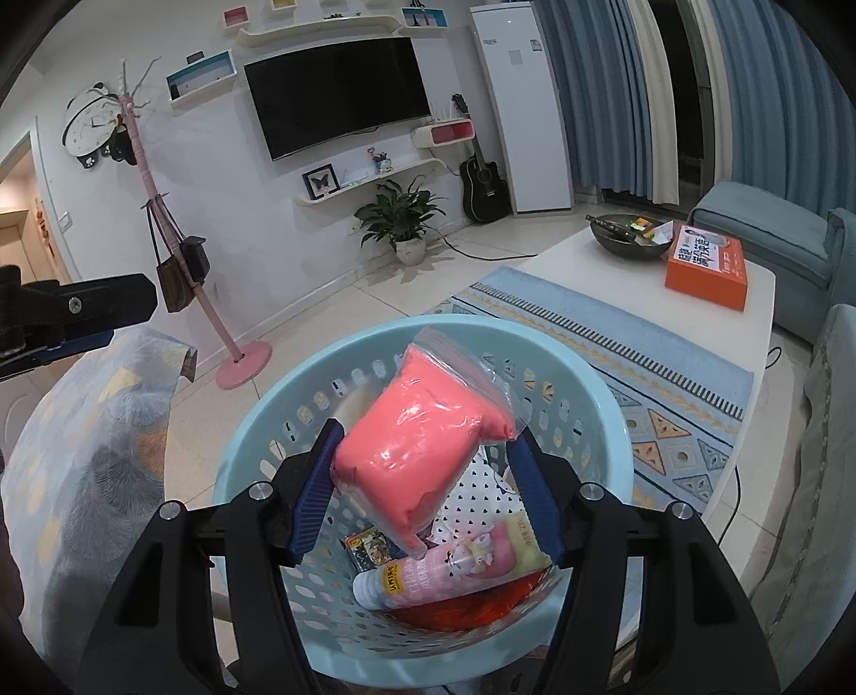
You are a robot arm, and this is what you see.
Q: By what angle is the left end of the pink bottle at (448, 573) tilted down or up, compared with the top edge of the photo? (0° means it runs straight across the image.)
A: 17° down.
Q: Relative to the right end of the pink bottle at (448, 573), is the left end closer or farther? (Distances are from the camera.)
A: Farther.
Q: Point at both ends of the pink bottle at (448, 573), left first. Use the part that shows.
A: (354, 596) and (539, 538)
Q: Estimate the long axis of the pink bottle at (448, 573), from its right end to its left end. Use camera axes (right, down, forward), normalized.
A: x=-0.83, y=0.52, z=0.20
